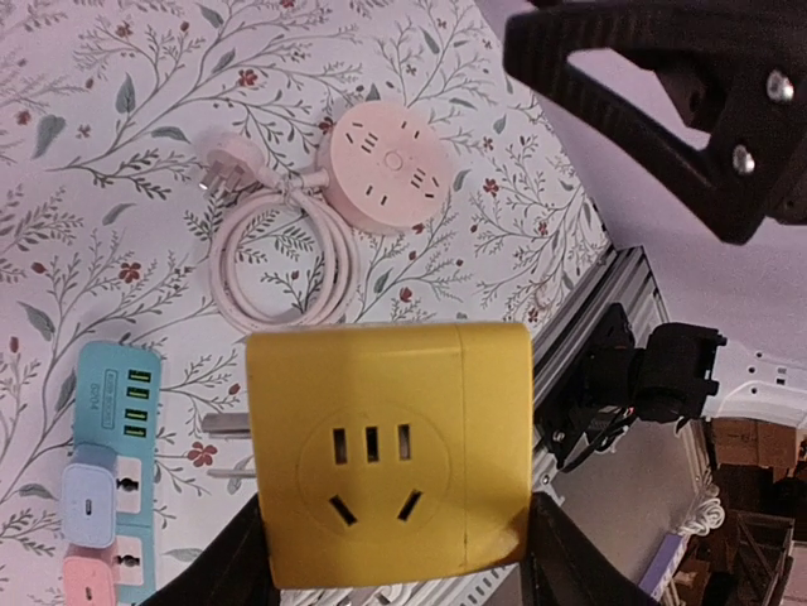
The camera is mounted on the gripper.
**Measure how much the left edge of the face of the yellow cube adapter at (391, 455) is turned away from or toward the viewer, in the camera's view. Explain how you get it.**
Normal (right, down, forward): x=0.13, y=-0.04, z=-0.99
Result: 6° toward

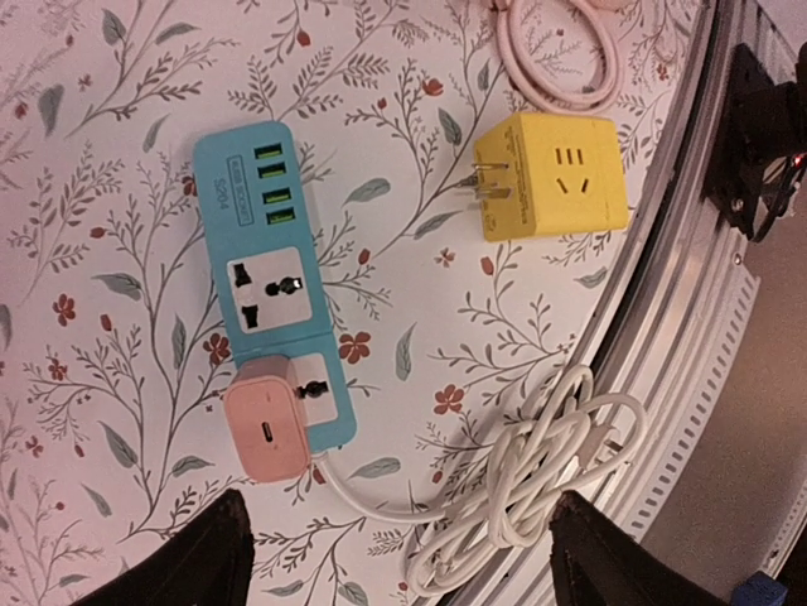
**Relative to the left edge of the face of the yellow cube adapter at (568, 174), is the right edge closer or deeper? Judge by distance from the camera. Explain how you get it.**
Normal (right, down, forward): x=0.22, y=0.08, z=-0.97
Result: Deeper

